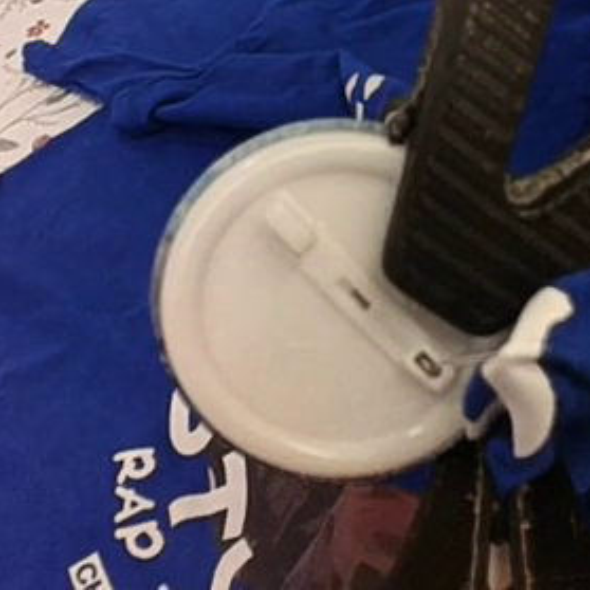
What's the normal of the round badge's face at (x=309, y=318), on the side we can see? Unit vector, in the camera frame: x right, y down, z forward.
[-0.01, 0.21, -0.98]
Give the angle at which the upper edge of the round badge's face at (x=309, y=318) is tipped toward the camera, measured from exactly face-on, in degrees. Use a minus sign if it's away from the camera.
14
